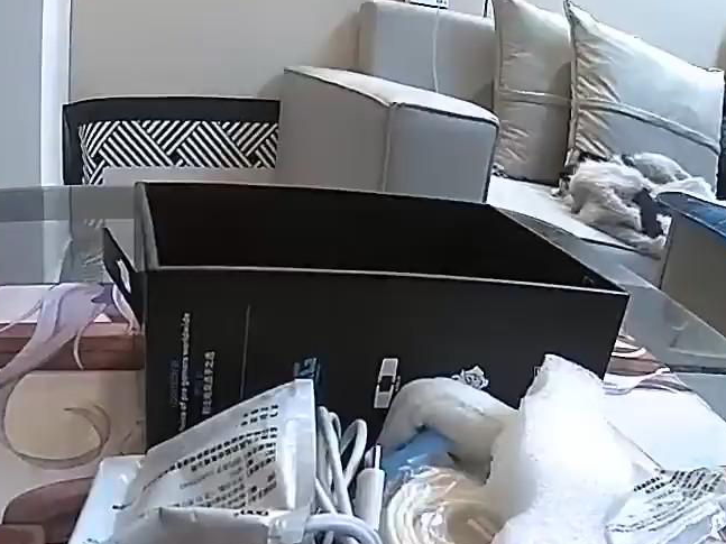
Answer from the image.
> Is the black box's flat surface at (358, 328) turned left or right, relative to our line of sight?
Right.
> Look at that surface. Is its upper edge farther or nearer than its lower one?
Nearer.
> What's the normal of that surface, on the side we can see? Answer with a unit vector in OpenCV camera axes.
(0.32, 0.33, -0.89)
